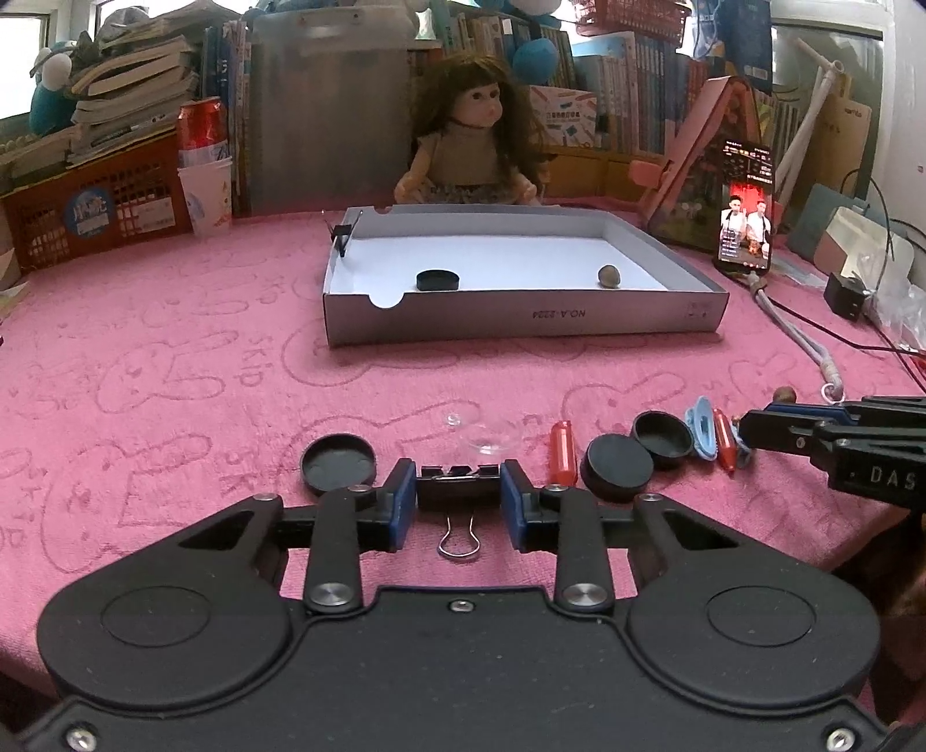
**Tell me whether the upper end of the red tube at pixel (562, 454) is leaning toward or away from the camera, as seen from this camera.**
away

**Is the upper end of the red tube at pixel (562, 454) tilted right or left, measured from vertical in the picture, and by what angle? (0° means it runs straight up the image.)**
4° left

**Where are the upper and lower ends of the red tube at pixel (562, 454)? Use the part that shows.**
(559, 421) and (564, 487)

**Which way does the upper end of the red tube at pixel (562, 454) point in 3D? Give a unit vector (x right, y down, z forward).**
x=0.11, y=-0.61, z=0.78

